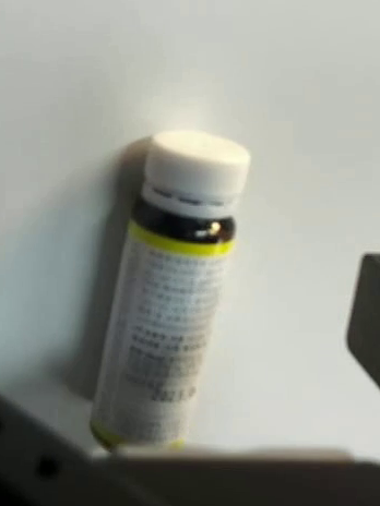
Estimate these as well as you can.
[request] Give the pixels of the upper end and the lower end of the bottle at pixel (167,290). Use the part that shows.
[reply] (199,132) and (134,454)
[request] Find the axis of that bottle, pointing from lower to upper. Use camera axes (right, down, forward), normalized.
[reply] (0.20, -0.93, -0.32)
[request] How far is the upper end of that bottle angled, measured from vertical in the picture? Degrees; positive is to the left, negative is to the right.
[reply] -11
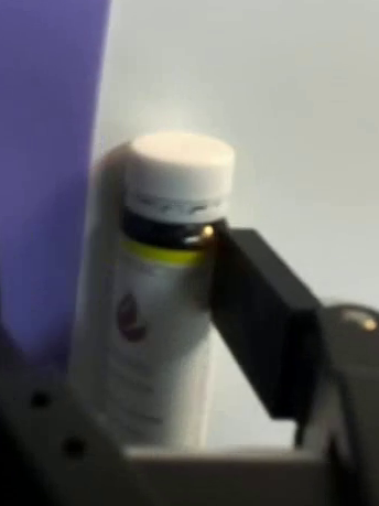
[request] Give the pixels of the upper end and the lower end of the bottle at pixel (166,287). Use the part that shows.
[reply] (174,131) and (157,449)
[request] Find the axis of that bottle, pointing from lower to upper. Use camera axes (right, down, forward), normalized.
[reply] (0.07, -0.93, -0.36)
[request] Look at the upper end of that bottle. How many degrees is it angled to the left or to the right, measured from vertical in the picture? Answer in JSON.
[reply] {"direction": "right", "degrees": 3}
